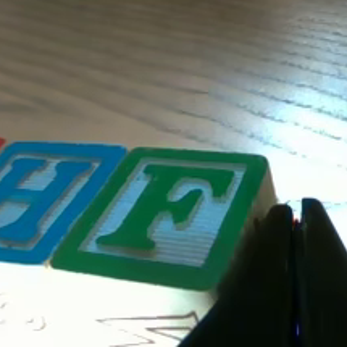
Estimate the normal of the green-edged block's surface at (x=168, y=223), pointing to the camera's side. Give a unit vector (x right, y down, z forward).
[-0.22, -0.72, -0.66]
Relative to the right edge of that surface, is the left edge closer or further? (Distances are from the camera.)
Further
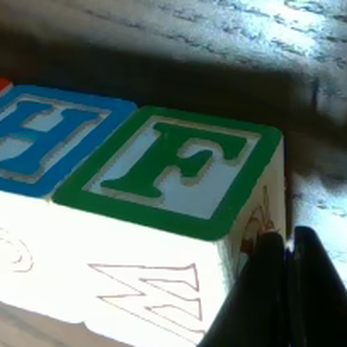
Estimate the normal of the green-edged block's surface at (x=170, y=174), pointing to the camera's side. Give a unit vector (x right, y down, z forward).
[-0.16, -0.68, -0.71]
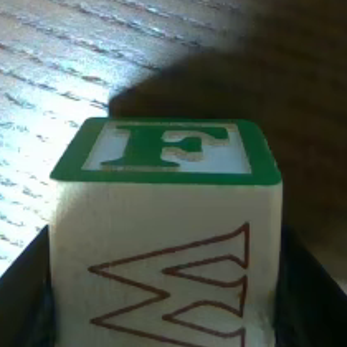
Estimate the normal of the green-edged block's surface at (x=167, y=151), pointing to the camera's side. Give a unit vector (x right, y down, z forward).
[0.01, -0.91, -0.41]
